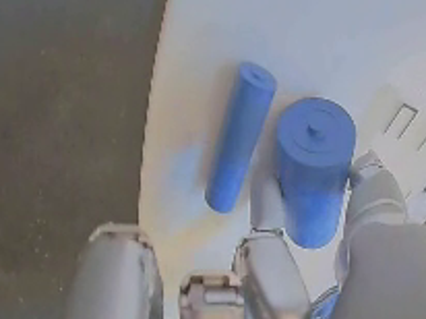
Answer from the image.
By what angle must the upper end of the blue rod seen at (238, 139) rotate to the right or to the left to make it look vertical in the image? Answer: Turn it to the left by 17 degrees
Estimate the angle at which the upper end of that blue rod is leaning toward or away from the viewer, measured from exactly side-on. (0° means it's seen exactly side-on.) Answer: Toward the viewer by 35 degrees
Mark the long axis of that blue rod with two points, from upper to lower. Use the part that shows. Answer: (262, 67) and (218, 212)
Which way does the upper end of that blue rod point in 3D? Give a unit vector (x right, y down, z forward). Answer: [0.22, -0.76, -0.61]
